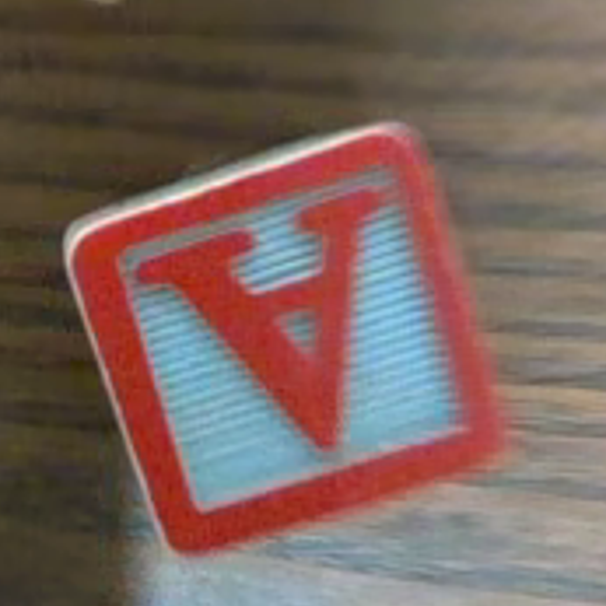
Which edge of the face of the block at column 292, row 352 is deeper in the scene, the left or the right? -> the right edge
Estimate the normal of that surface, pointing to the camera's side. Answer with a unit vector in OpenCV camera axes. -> x=0.21, y=0.09, z=-0.97
